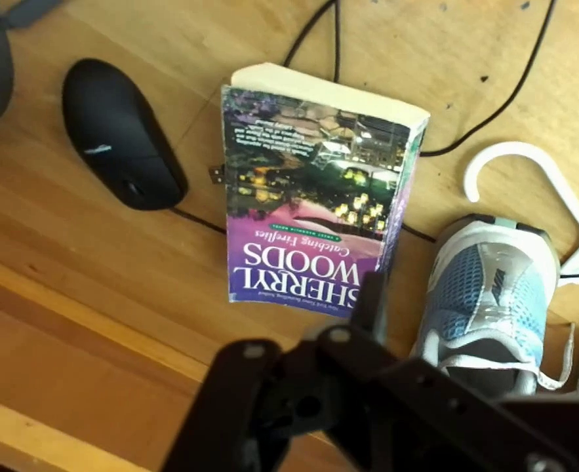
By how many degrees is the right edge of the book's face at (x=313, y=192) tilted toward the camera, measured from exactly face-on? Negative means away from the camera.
22

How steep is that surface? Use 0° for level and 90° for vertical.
2 degrees

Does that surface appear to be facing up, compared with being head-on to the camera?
no

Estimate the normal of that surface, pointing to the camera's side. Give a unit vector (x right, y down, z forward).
x=-0.36, y=0.54, z=-0.77

